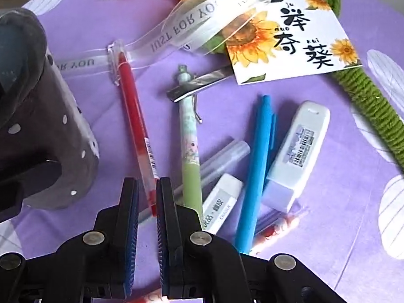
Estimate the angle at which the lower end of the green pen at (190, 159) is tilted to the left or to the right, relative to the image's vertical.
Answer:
Right by 3 degrees.
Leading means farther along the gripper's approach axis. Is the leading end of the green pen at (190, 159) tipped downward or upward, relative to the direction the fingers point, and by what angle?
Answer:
Up by 38 degrees.
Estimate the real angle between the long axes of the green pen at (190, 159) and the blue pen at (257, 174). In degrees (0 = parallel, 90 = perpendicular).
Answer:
19 degrees.
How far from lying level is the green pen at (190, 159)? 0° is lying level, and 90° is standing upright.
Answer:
6 degrees.
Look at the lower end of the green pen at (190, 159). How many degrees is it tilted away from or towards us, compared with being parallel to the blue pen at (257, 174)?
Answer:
0 degrees.
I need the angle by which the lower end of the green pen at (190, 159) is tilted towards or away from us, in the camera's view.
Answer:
Towards by 29 degrees.
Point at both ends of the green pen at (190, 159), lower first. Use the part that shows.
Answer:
(193, 221) and (186, 96)
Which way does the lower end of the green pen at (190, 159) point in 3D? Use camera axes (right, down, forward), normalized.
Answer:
(0.08, 0.87, -0.49)
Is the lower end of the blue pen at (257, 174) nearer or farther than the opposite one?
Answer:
Nearer.
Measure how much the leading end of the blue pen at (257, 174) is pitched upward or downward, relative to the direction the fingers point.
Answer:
Up by 40 degrees.
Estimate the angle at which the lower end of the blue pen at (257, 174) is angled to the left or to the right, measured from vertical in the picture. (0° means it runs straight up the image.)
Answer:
Left by 10 degrees.
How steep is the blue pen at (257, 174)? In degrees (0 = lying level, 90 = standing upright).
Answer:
6 degrees.
